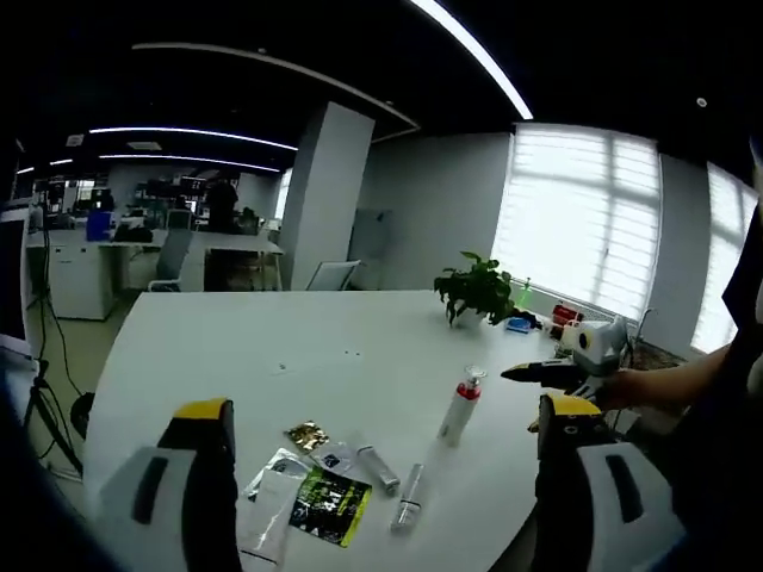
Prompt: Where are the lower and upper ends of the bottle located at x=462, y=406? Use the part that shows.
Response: x=444, y=443 and x=478, y=367

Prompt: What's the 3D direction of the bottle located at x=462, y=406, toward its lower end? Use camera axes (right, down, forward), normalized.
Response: [-0.23, 0.96, 0.15]

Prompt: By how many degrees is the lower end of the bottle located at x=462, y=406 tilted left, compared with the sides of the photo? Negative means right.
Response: 24

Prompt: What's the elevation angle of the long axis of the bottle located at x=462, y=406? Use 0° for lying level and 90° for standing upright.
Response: 86 degrees

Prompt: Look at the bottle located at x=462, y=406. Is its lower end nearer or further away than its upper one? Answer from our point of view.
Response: further away

